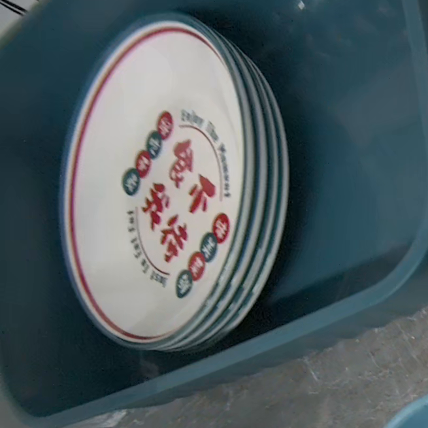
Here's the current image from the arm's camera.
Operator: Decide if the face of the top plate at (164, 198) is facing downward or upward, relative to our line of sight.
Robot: Upward
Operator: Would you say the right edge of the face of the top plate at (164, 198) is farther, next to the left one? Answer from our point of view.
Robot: No
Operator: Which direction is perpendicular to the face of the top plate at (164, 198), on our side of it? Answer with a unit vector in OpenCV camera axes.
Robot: [-0.86, -0.19, -0.47]
